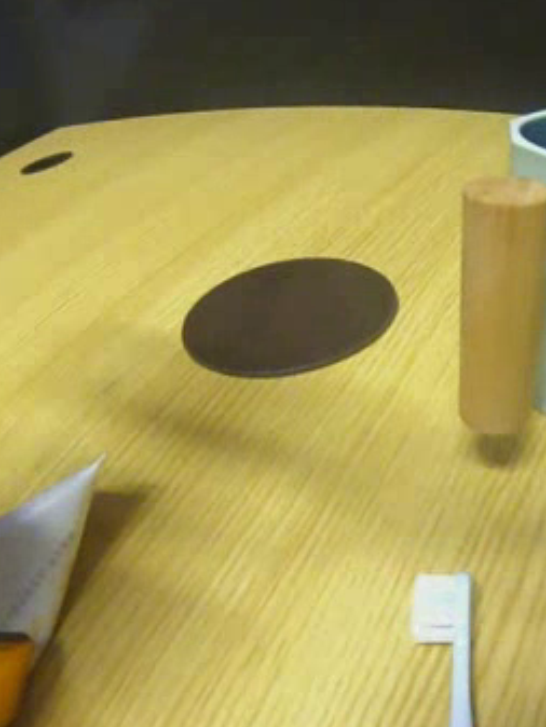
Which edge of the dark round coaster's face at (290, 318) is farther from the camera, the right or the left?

Left.

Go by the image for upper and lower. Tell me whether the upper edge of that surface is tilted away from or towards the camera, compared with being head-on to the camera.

Away.

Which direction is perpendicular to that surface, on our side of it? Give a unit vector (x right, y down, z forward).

[-0.20, -0.76, -0.61]

